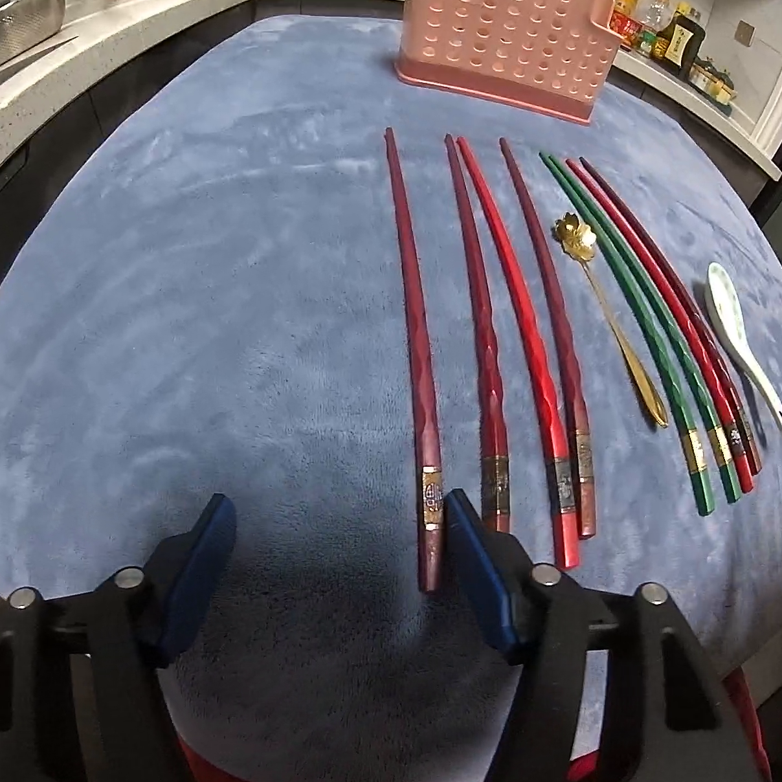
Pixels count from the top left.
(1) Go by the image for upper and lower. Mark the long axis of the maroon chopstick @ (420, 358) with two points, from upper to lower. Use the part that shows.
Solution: (387, 128) and (433, 592)
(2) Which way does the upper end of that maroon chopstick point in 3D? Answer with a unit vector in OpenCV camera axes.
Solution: x=-0.05, y=-0.91, z=0.41
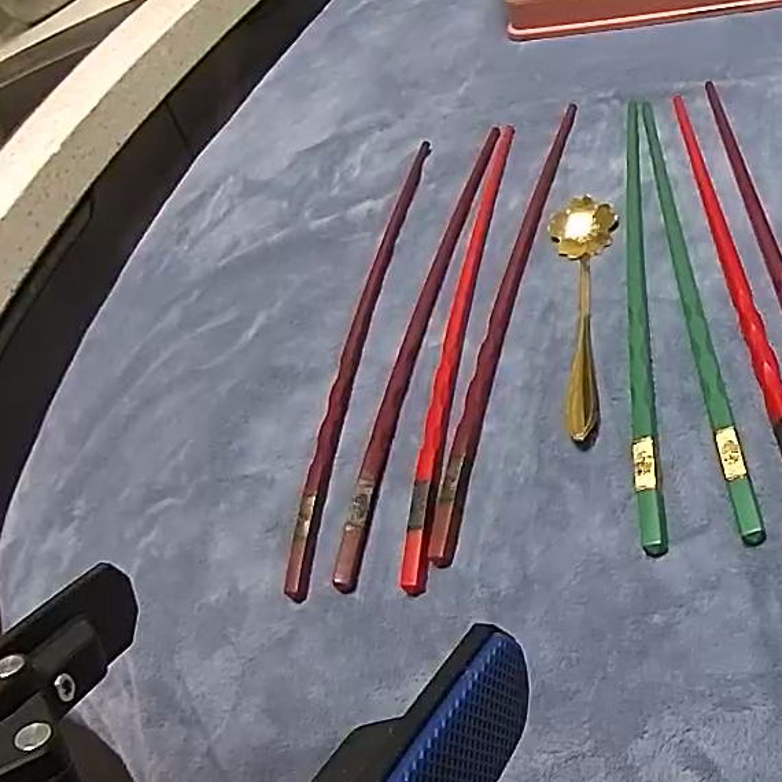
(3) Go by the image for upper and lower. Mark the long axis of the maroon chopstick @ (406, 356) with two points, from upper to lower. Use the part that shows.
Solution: (496, 128) and (341, 592)
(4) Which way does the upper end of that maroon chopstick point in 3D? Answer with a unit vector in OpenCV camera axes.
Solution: x=0.28, y=-0.81, z=0.52
